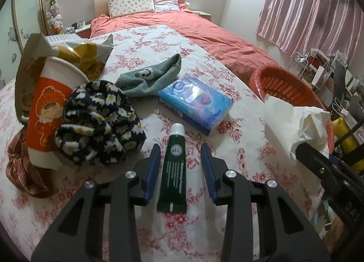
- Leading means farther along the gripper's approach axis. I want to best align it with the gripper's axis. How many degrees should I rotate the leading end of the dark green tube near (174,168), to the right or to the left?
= Turn it 2 deg left
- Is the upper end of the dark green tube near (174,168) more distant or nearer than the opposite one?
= More distant
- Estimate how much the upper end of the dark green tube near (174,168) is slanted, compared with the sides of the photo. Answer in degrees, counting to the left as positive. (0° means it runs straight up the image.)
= -4
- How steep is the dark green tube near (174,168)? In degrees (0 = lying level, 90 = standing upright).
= 4 deg
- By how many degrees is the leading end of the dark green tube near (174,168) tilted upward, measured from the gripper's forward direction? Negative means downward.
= 31
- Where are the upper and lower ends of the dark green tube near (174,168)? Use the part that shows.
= (177,123) and (171,213)
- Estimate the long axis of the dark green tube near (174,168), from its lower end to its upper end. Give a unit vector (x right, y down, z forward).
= (0.03, -0.80, 0.60)
